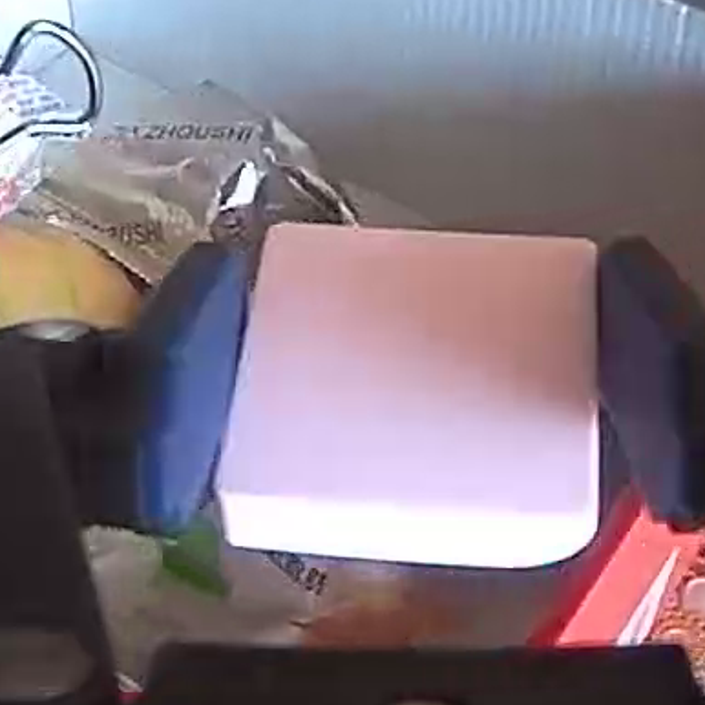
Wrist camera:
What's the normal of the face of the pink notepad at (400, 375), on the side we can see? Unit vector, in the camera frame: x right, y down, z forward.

x=-0.01, y=-0.48, z=-0.88

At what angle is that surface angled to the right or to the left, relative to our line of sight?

right by 1°

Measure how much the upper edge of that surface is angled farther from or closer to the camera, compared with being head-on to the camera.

farther by 28°

